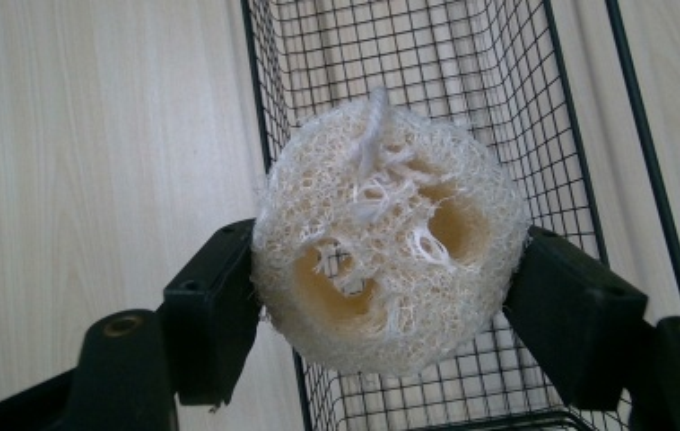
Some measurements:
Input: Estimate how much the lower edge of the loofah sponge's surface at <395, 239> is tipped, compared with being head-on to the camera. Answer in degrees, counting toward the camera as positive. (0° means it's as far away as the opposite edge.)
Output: -4
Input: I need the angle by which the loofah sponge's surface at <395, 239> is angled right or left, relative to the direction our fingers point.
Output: right by 2 degrees
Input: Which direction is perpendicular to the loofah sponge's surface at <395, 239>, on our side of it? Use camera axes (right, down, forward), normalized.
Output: [0.04, 0.01, -1.00]
